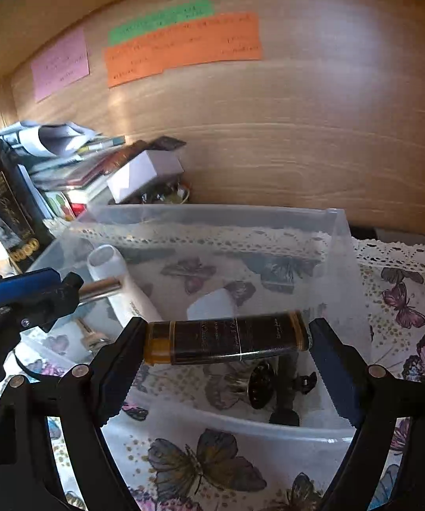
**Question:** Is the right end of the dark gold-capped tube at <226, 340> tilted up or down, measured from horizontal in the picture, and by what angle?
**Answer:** 6 deg up

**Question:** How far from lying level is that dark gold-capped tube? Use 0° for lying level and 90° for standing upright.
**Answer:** 5 deg

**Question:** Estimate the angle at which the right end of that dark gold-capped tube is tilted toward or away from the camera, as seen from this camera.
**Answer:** 2 deg away from the camera

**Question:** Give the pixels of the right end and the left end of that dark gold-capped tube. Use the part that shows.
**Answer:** <309, 329> and <143, 345>

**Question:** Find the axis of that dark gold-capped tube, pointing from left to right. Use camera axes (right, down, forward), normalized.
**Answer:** x=1.00, y=-0.08, z=0.01

